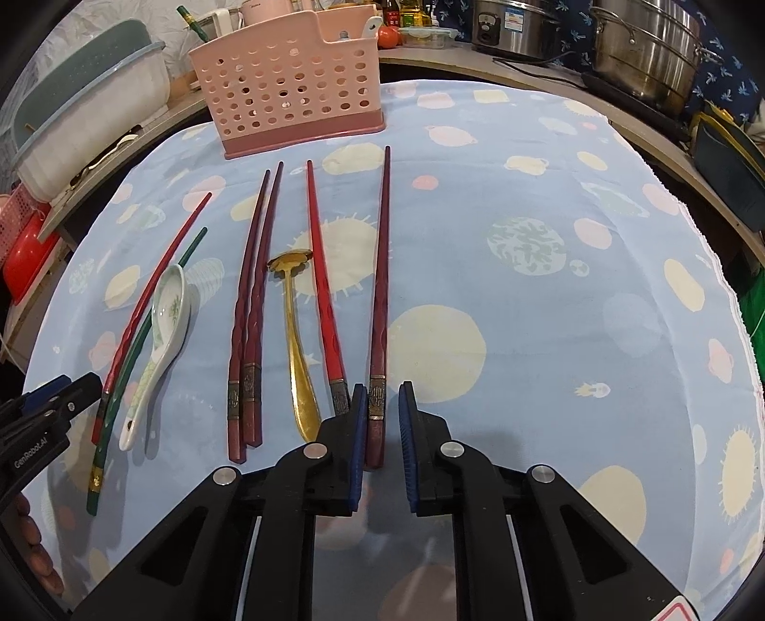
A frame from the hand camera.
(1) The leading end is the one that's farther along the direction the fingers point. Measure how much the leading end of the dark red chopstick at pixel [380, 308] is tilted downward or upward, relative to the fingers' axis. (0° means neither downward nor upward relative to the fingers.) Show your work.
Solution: Ends: upper [387, 146]; lower [373, 470]
Axis, lower to upper (right, down, forward): [0.03, -0.84, 0.53]
Fingers: [0.01, -0.22, 0.98]
Result: 45 degrees up
